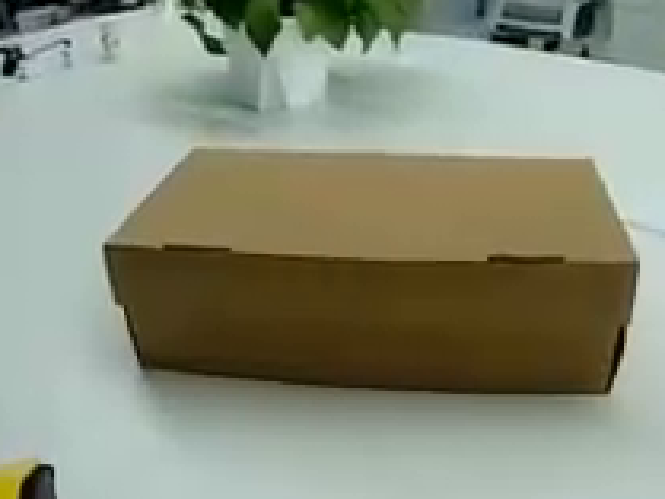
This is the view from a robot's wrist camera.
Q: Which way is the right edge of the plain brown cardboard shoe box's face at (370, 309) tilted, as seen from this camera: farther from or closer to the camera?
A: Closer.
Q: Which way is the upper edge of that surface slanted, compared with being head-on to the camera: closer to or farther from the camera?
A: Closer.
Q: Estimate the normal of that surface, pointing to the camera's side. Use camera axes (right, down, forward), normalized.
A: x=-0.18, y=0.50, z=-0.85
